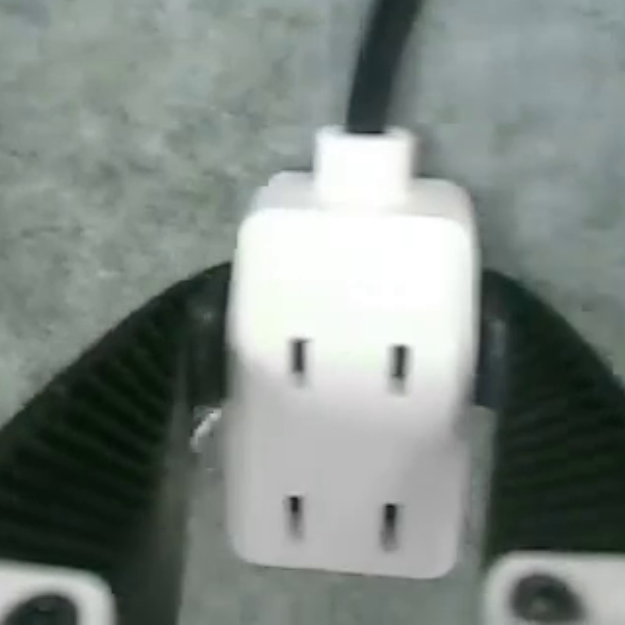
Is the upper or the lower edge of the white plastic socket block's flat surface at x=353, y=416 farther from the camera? lower
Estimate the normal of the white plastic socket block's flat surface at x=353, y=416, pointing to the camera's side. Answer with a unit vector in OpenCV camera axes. (-0.13, 0.44, -0.89)
